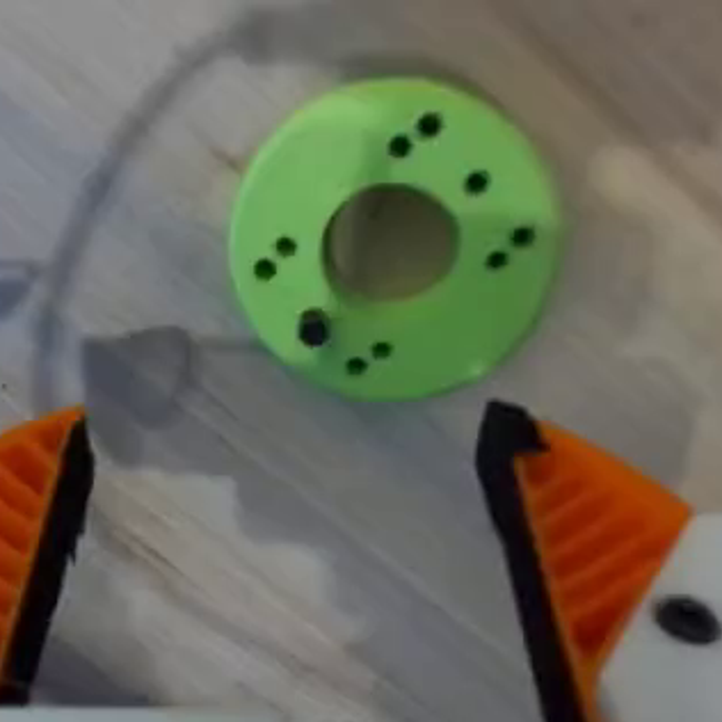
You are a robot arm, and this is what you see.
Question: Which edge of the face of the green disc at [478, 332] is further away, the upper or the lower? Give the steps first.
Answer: Normal (right, down, forward): (-0.02, 0.36, -0.93)
Result: Lower

